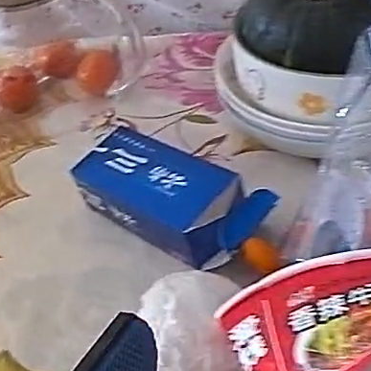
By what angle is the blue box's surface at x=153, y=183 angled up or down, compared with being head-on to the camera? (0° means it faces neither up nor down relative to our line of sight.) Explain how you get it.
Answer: Normal (right, down, forward): [-0.20, -0.70, -0.69]
Result: up by 46 deg
